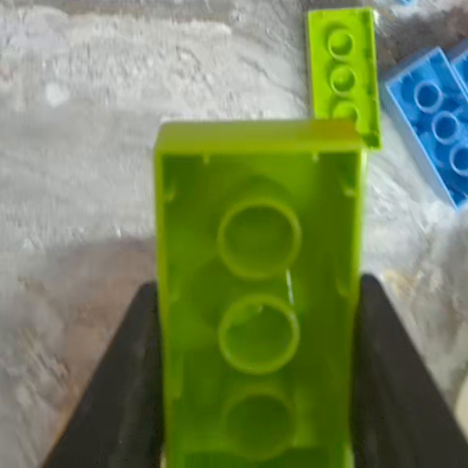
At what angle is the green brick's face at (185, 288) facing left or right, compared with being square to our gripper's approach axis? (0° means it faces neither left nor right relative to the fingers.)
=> 0°
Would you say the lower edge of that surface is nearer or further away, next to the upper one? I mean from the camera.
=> further away
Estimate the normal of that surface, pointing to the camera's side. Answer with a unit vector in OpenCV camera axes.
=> [-0.03, 0.46, -0.89]
